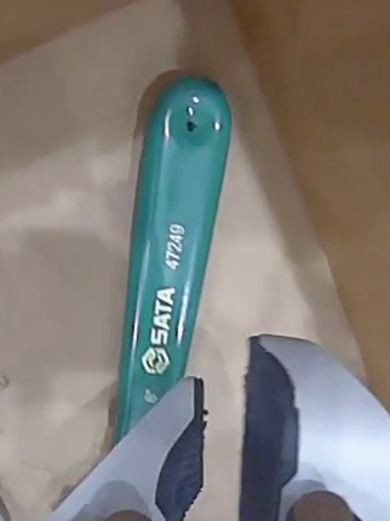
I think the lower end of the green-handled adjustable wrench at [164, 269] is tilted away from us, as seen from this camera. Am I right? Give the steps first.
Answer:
Ends: lower [132, 446]; upper [200, 78]
Axis, upper to lower (right, down, forward): x=-0.20, y=0.97, z=0.11
Result: yes
